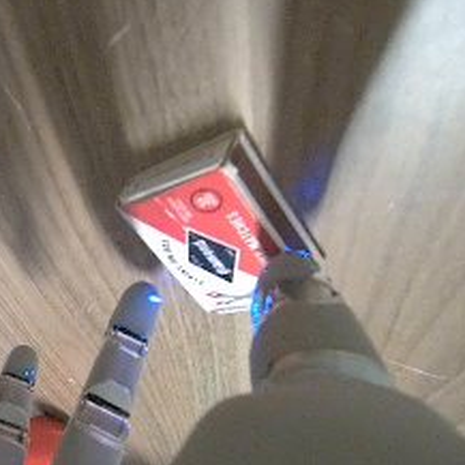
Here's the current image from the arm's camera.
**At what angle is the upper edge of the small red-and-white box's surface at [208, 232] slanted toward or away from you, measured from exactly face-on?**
toward by 49 degrees

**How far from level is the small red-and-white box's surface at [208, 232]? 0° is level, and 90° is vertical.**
5 degrees

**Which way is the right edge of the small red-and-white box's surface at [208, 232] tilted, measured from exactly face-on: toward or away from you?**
toward

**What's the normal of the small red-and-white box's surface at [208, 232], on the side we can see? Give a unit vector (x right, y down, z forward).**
[-0.23, 0.73, -0.65]

